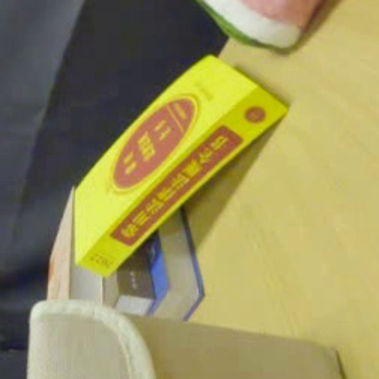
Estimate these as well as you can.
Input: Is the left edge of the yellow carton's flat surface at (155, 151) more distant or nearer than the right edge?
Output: more distant
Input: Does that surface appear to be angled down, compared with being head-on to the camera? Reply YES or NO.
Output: NO
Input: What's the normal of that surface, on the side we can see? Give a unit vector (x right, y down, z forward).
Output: [-0.72, -0.50, -0.48]
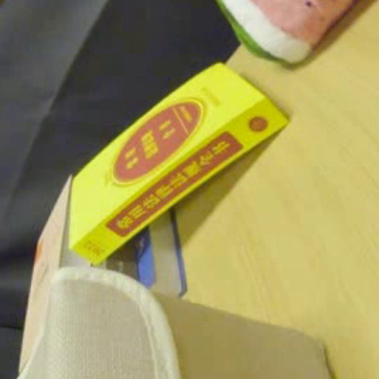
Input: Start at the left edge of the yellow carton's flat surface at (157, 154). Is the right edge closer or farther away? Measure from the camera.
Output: closer
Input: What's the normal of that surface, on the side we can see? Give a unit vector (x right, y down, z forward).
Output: [-0.63, -0.58, -0.51]
